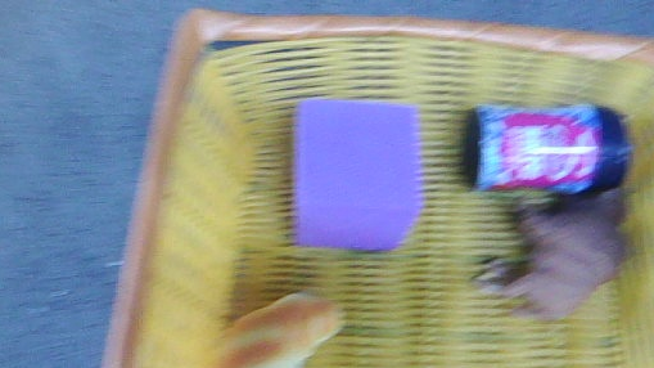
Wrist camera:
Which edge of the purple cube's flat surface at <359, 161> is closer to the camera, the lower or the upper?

lower

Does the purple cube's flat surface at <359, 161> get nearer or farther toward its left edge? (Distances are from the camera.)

nearer

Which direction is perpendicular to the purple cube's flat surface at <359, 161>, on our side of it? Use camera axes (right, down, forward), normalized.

(0.09, -0.46, -0.88)

